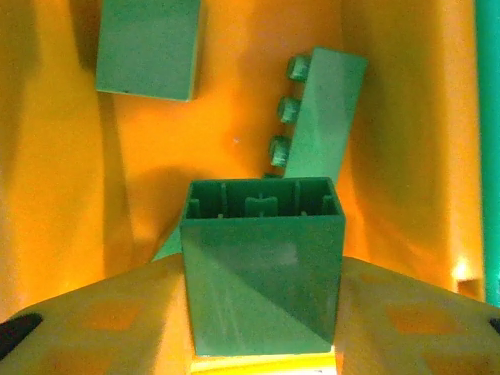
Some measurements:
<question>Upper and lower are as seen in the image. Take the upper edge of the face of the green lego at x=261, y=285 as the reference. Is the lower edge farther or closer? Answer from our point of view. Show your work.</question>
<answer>Normal (right, down, forward): [-0.02, 0.46, -0.89]
Result: Farther.</answer>
